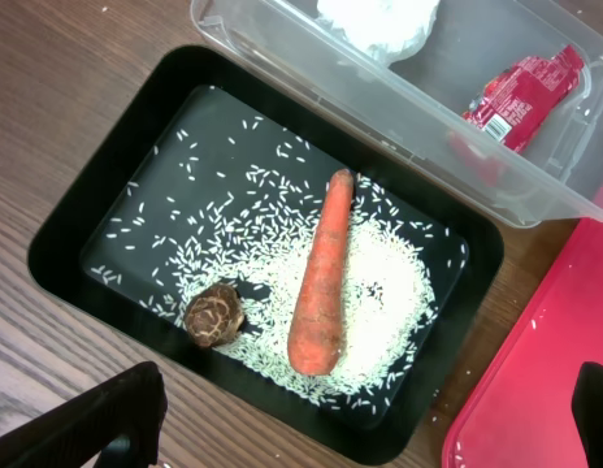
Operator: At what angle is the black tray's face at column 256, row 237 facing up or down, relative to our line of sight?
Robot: up by 5 degrees
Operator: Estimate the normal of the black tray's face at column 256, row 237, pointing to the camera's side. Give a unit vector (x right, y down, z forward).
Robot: (-0.01, -0.09, -1.00)
